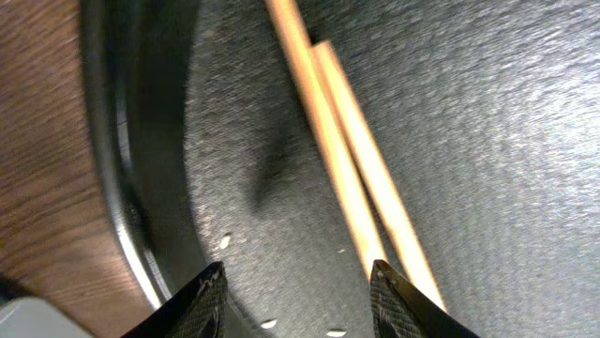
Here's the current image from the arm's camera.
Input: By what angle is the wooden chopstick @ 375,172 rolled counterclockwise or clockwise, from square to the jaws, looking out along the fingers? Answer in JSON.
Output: {"direction": "CCW", "degrees": 27}
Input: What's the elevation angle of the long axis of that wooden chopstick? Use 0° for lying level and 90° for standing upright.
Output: 1 degree
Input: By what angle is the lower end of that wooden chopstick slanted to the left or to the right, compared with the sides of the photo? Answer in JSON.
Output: {"direction": "right", "degrees": 23}
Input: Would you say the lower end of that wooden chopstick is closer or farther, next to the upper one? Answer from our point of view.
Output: farther
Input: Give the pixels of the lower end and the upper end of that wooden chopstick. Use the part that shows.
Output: 435,313 and 319,43
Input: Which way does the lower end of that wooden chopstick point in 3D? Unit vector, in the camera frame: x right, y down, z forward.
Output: (0.44, 0.77, 0.46)
